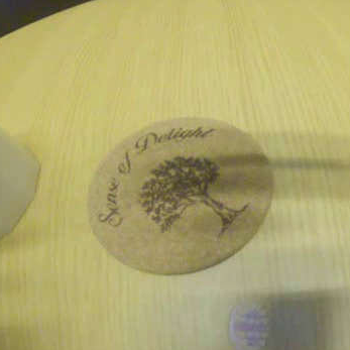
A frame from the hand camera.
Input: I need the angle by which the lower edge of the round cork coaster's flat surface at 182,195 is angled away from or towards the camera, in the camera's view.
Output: towards by 26°
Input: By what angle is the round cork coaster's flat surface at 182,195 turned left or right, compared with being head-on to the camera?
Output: left by 13°
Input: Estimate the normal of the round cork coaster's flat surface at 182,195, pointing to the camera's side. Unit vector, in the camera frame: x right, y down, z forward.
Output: x=-0.23, y=-0.49, z=-0.84
